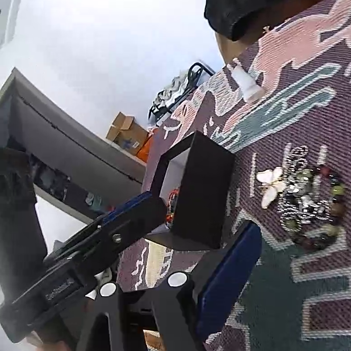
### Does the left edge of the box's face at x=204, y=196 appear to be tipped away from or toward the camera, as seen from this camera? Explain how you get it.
Normal (right, down, forward): [0.46, -0.21, -0.86]
Result: Toward the camera.

